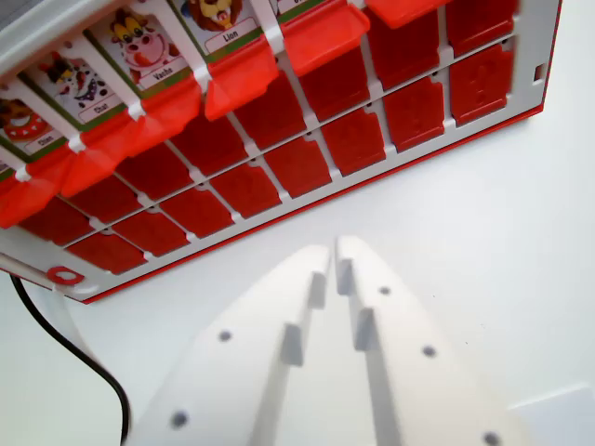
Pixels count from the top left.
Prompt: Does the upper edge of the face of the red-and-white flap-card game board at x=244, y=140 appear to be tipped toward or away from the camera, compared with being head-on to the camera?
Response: toward the camera

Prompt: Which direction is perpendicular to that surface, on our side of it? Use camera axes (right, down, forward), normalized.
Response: x=0.17, y=0.74, z=-0.65

